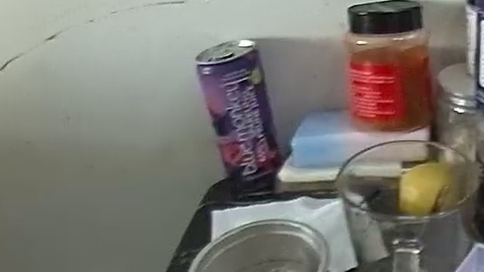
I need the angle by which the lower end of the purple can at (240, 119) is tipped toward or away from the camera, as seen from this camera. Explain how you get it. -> Ends: lower (257, 195); upper (225, 42)
Axis, upper to lower (right, down, forward): [0.21, 0.88, 0.43]
Result: Away from the camera by 24°.
